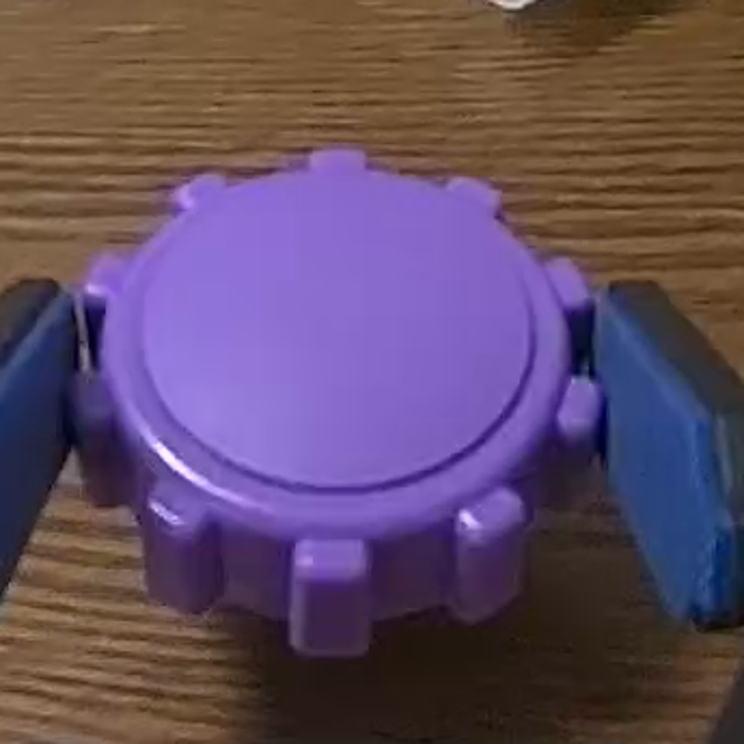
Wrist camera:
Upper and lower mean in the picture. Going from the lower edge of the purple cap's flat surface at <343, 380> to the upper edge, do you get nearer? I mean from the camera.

No.

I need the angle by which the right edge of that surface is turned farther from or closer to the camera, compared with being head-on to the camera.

0 deg.

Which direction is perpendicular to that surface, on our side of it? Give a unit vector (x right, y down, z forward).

(0.01, -0.55, -0.84)

